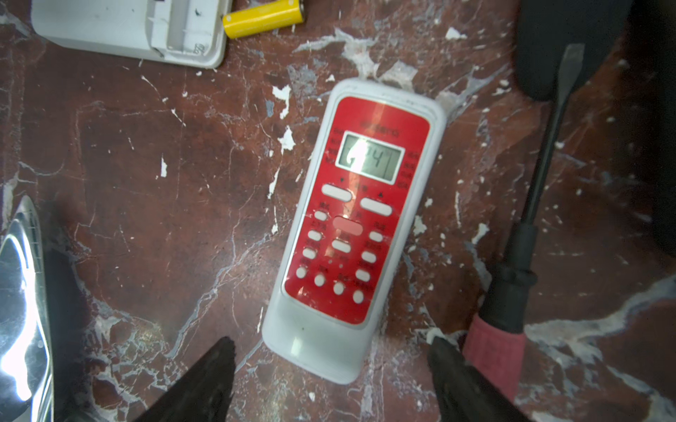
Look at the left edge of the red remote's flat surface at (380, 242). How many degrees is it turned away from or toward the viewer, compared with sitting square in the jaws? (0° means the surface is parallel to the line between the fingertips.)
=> 12° away.
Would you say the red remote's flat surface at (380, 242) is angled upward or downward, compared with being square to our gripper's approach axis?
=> Up.
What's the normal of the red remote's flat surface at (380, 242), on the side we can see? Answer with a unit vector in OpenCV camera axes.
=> (-0.16, 0.04, -0.99)
